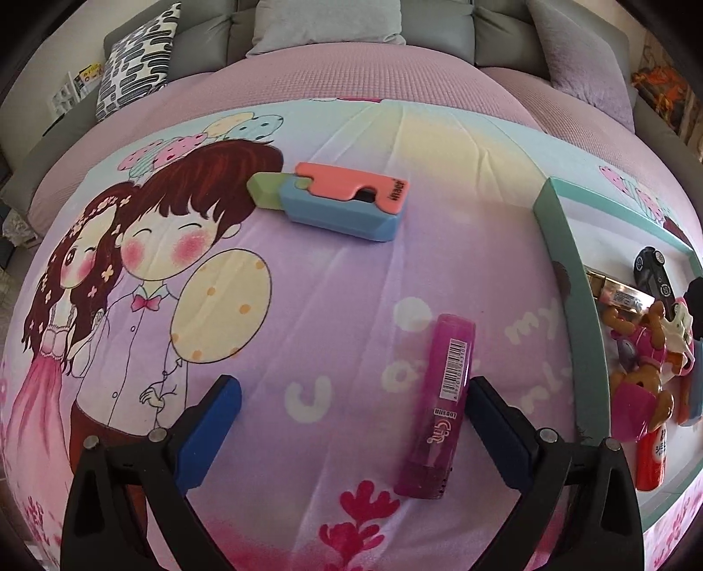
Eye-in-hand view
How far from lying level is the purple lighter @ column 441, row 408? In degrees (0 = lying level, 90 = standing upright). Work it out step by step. Ends: upper column 455, row 314; lower column 417, row 498
Axis, lower to upper (right, down, forward): [0.27, -0.83, 0.48]
Up: [-0.03, -0.48, -0.88]
Result: 2 degrees
